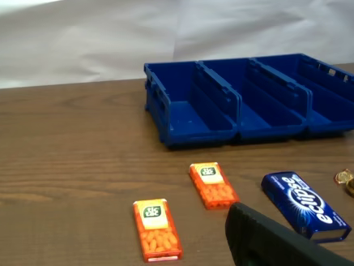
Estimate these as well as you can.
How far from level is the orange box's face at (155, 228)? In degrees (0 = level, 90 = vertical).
3 degrees.
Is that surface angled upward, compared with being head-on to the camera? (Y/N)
Y
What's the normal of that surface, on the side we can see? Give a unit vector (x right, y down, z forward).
(0.09, -0.80, -0.59)
